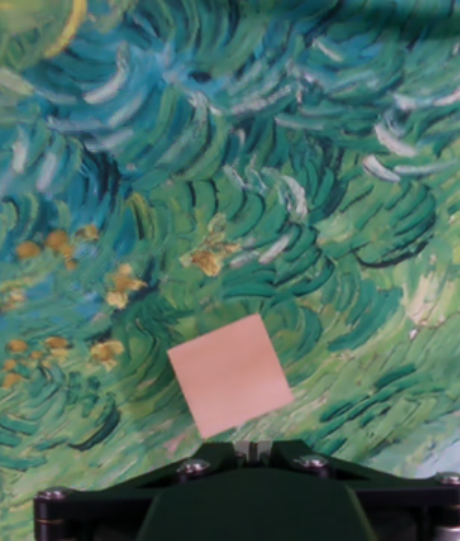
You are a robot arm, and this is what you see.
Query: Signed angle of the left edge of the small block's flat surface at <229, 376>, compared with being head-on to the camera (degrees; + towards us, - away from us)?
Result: -1
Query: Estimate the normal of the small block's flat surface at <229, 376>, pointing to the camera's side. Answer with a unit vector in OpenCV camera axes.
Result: x=-0.02, y=-0.07, z=-1.00
